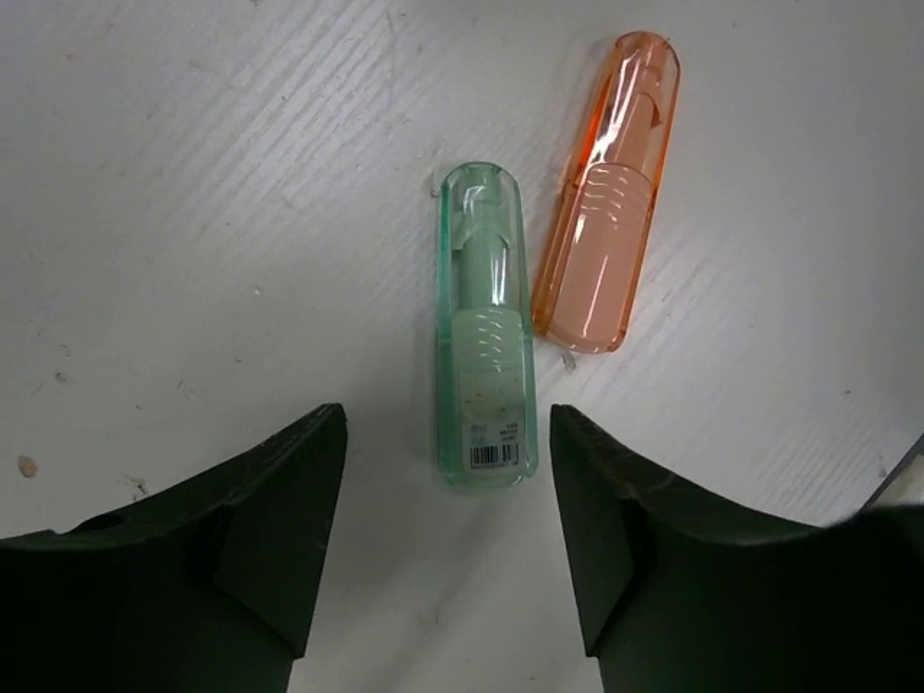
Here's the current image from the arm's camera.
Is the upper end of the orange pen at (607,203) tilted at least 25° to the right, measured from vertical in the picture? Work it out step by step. Ends: upper (651,33); lower (569,348)
Result: No
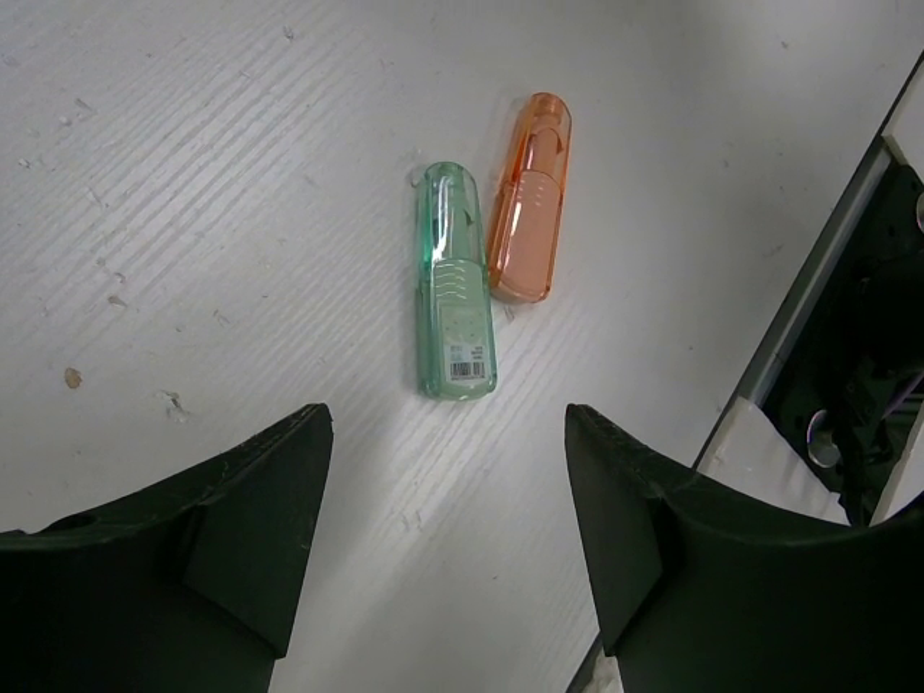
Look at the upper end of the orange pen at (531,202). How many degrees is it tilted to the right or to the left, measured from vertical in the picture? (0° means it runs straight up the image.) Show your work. Ends: upper (552,94); lower (512,301)
Result: 11° right
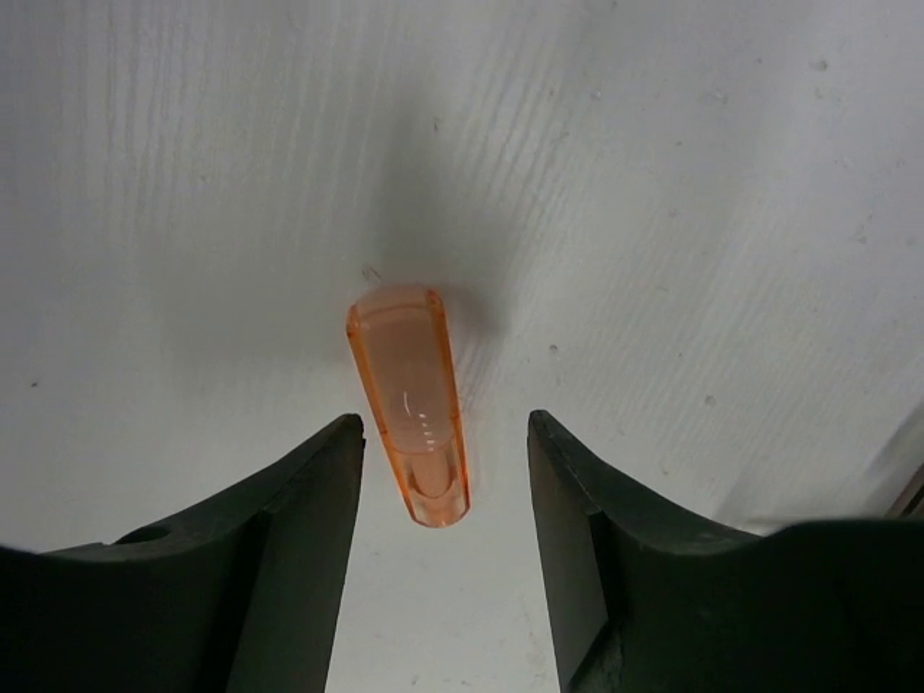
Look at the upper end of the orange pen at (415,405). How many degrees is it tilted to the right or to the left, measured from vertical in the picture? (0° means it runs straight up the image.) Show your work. Ends: upper (390,286); lower (442,527)
Result: 12° left
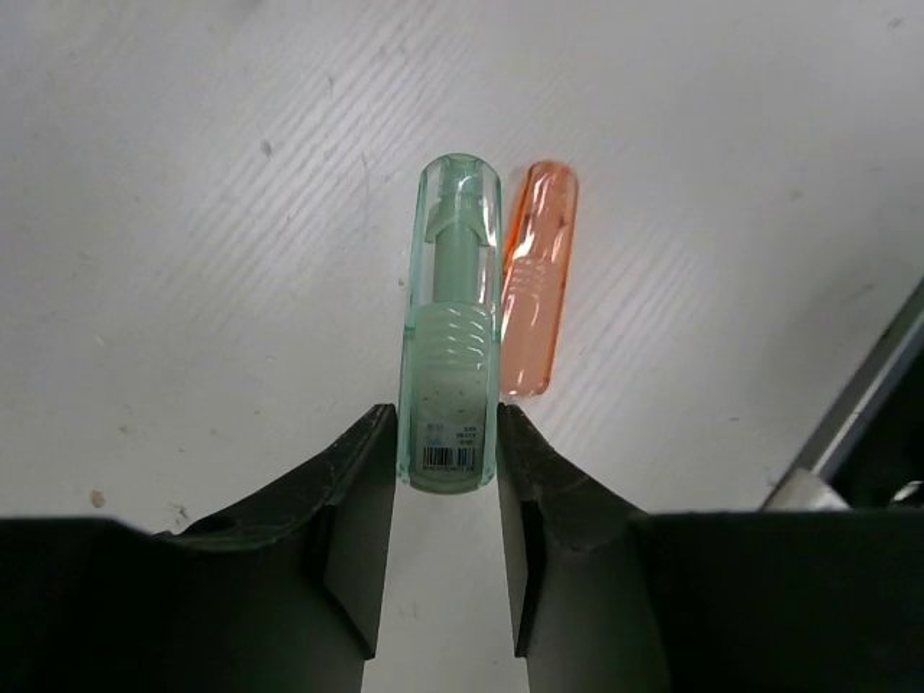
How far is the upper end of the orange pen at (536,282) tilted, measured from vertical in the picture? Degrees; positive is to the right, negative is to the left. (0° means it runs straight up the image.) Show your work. Ends: upper (547,161); lower (525,396)
Result: 5
